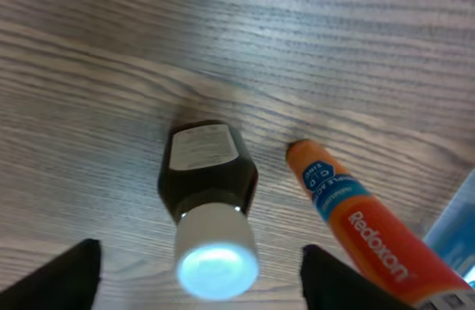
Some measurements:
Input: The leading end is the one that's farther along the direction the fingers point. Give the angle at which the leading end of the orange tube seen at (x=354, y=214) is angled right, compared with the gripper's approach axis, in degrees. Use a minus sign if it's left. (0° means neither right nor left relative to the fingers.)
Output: -5
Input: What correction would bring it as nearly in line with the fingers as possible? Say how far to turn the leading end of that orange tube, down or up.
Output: Turn it down by 2 degrees.
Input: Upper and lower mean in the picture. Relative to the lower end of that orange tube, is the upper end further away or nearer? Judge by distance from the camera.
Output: Further away.
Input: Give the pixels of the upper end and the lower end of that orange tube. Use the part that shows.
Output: (x=293, y=143) and (x=435, y=308)
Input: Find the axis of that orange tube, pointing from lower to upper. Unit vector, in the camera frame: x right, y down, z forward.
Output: (-0.20, -0.47, 0.86)
